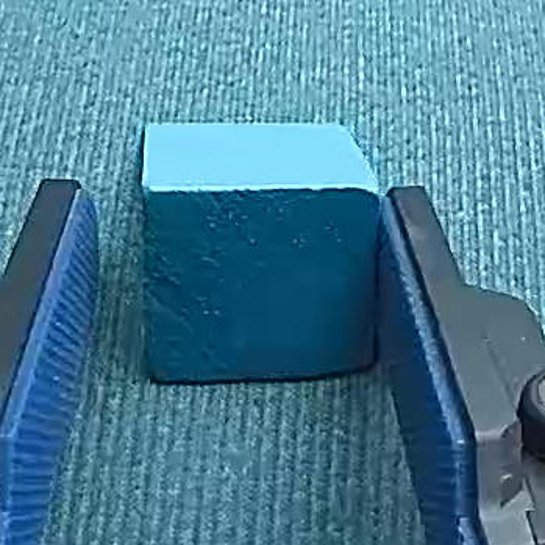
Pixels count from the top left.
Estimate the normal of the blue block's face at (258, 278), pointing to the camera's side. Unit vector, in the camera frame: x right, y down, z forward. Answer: [0.12, 0.50, -0.86]
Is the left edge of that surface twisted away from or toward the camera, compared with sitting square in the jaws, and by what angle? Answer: Toward the camera by 4°
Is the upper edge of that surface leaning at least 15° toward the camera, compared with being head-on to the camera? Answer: Yes
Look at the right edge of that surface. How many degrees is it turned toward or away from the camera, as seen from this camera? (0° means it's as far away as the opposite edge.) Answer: Away from the camera by 7°
